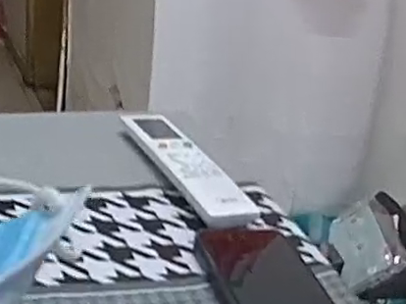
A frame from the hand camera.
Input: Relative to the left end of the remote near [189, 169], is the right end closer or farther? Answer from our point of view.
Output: closer
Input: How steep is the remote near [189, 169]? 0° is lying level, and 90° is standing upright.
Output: 1 deg
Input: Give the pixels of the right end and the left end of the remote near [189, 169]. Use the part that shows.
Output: [249, 231] and [126, 110]
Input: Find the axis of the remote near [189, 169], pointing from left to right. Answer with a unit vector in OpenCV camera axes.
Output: [0.51, 0.42, -0.75]
